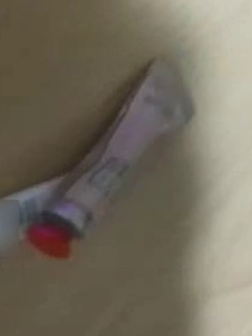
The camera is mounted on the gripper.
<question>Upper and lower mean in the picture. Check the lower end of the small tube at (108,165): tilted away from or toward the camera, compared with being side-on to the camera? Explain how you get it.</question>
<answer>Ends: lower (39,250); upper (184,71)
Axis, upper to lower (right, down, forward): (-0.51, 0.73, -0.46)
Result: toward</answer>
